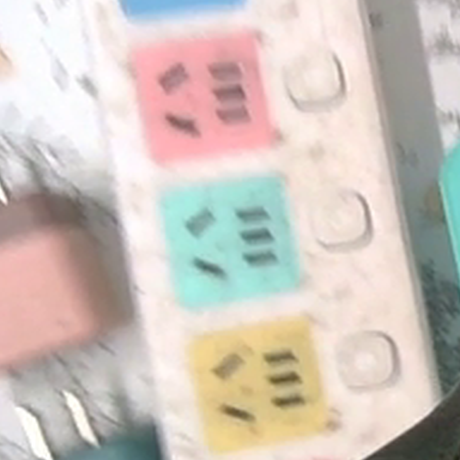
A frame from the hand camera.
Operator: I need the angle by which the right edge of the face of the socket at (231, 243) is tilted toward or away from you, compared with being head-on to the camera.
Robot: 11° toward
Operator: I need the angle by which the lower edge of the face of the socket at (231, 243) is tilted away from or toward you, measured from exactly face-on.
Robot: 3° toward
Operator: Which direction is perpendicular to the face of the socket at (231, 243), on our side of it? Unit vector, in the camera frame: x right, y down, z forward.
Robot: x=-0.20, y=-0.06, z=-0.98
